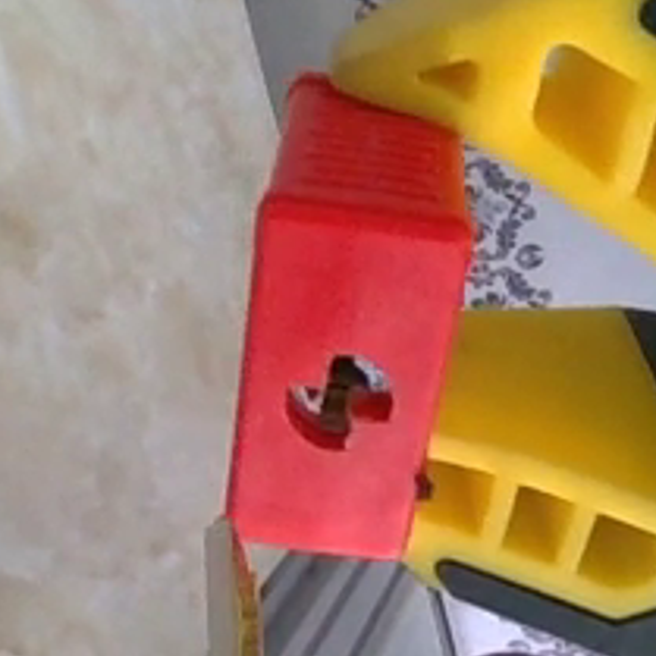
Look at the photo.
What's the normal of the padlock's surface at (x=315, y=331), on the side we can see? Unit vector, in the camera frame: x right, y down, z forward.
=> [-0.04, 0.43, -0.90]
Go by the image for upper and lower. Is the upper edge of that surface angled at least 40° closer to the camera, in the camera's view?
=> no
